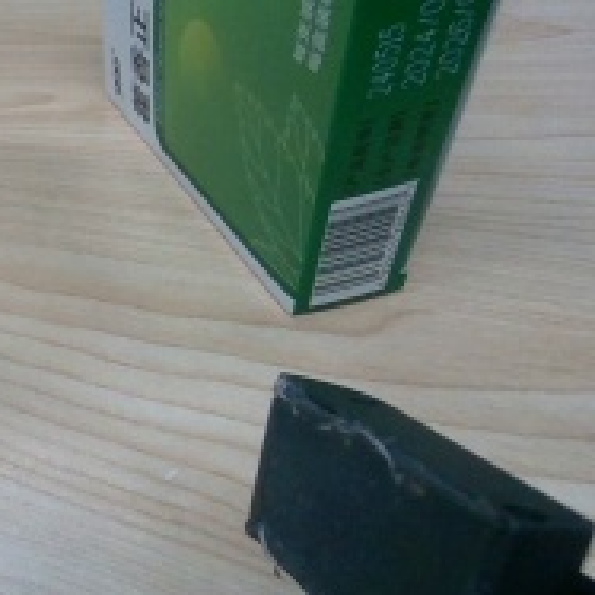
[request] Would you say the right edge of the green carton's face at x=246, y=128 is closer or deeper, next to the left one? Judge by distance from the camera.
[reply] Closer
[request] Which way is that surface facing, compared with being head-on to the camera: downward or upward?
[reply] Down
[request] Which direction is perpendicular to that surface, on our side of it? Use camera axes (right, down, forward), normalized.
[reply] (-0.86, 0.25, -0.44)
